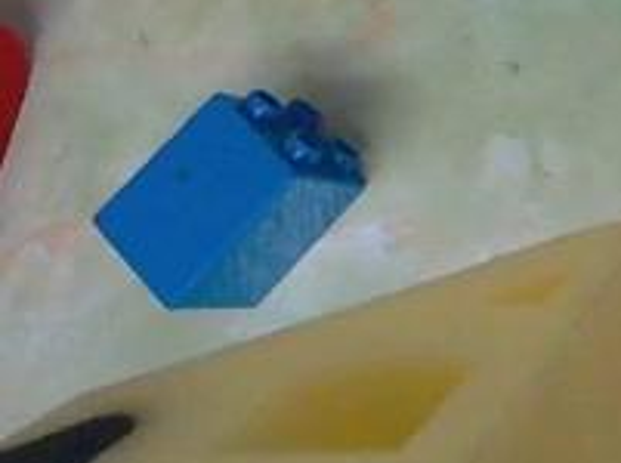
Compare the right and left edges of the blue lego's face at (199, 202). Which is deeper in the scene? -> left
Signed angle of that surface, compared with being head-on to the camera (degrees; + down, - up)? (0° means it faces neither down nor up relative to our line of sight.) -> -5
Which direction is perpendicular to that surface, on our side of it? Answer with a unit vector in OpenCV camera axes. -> x=-0.47, y=-0.05, z=-0.88
